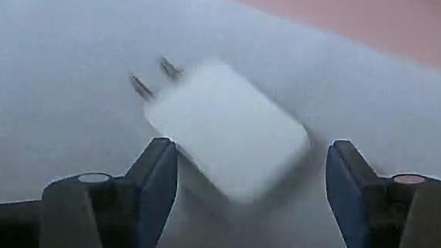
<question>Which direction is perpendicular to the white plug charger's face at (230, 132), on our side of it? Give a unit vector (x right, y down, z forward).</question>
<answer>(0.06, -0.49, -0.87)</answer>
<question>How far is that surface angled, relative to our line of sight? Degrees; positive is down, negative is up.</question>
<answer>-29</answer>
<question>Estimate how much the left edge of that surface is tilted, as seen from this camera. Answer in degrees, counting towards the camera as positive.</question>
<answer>5</answer>
